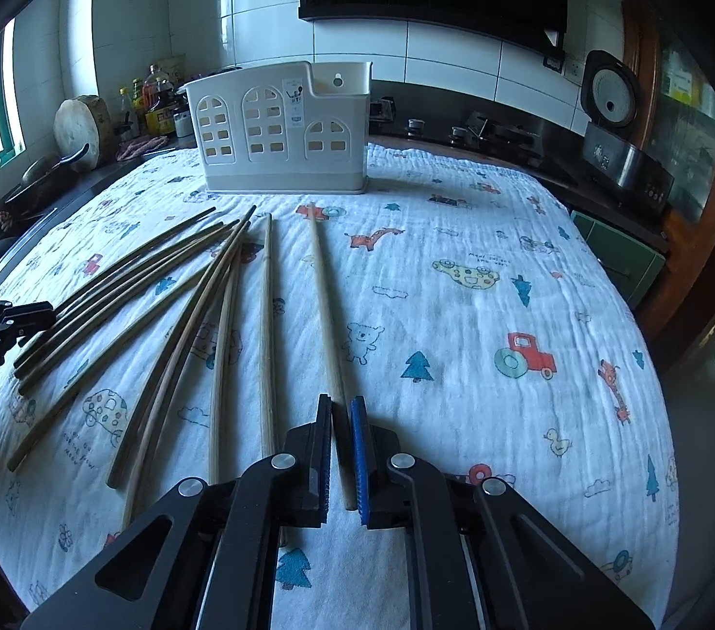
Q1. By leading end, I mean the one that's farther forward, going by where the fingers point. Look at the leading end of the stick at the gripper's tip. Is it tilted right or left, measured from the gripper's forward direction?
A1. left

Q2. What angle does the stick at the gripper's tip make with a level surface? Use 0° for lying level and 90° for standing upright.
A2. 0°

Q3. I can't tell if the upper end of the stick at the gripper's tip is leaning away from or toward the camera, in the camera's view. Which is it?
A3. away

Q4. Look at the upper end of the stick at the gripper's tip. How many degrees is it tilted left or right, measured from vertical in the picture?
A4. 8° left

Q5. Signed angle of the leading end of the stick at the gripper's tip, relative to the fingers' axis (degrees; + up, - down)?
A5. 34

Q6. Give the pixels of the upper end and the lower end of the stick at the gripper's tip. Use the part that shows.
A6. (310, 203) and (353, 510)

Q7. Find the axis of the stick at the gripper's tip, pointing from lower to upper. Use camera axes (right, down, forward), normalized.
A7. (-0.17, -0.71, 0.68)

